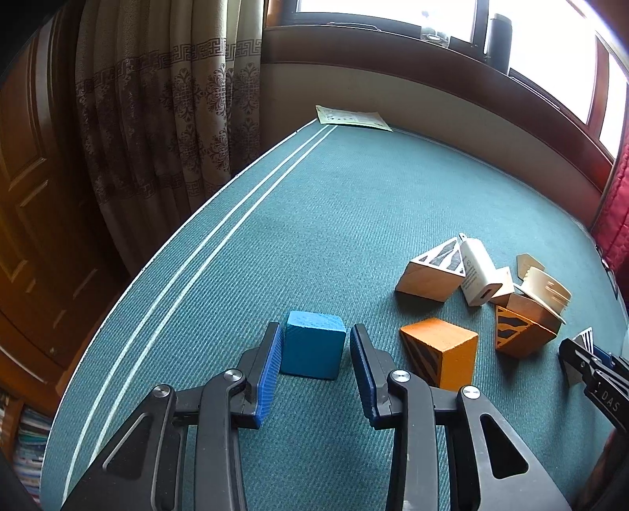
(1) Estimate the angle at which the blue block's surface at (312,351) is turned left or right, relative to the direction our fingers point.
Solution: 0 degrees
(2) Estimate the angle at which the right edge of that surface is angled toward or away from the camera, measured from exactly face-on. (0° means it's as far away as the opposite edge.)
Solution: 0 degrees
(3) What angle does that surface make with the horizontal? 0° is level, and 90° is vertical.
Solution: 46 degrees
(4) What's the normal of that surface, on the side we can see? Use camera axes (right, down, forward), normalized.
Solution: x=0.01, y=0.05, z=-1.00
